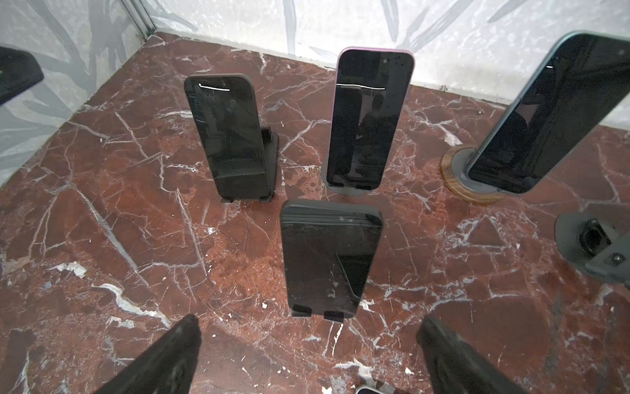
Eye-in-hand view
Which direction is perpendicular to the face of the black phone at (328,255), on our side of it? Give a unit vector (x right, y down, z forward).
(-0.08, 0.64, -0.76)

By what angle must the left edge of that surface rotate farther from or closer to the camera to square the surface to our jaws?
turn it closer to the camera by 7°

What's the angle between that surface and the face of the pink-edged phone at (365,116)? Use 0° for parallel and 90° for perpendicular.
2°

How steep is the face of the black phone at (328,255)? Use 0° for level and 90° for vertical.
66°

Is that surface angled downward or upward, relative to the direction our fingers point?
down

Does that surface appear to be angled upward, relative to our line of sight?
no

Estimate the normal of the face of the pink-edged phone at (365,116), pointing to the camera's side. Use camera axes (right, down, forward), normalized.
(-0.10, 0.62, -0.78)

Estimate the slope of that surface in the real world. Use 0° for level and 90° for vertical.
64°

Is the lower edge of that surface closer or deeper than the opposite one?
deeper

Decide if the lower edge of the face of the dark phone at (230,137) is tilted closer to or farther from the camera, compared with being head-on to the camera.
farther

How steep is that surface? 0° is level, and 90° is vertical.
65°

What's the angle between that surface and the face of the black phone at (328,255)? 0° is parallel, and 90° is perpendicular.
5°

